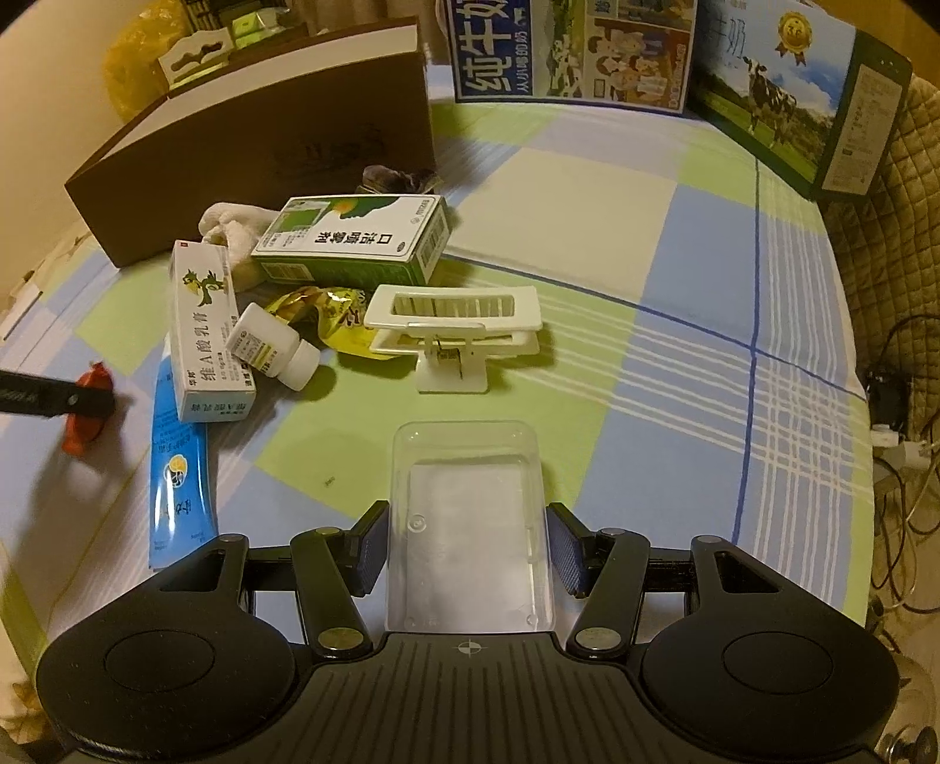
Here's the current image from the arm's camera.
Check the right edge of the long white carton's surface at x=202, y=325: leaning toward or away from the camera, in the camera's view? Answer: Away from the camera
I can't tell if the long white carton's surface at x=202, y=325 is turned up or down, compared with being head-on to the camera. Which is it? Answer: Up
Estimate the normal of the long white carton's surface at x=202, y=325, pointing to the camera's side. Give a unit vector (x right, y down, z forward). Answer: [0.55, -0.60, -0.58]
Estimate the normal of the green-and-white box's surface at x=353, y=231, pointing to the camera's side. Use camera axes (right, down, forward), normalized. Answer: [-0.15, -0.46, -0.88]
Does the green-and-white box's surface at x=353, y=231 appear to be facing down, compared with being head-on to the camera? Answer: No
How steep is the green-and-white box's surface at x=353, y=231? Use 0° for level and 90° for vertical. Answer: 8°
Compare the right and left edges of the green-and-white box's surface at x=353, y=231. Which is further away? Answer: The left edge
